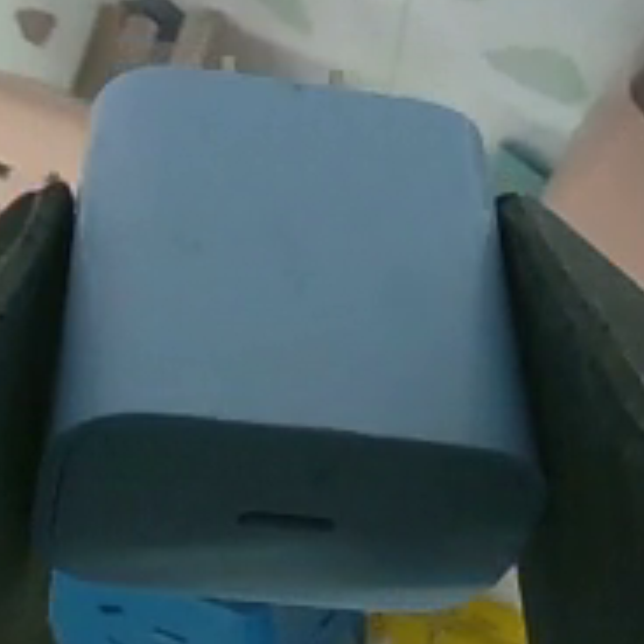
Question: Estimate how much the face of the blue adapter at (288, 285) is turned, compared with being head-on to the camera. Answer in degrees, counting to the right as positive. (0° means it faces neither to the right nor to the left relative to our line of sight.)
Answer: 14

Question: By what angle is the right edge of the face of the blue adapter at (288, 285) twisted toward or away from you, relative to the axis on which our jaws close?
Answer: away from me by 11 deg

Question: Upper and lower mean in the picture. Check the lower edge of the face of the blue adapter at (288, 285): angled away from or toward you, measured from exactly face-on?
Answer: toward me

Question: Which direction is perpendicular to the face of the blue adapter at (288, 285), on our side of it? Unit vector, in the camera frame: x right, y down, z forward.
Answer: (0.21, -0.61, -0.76)

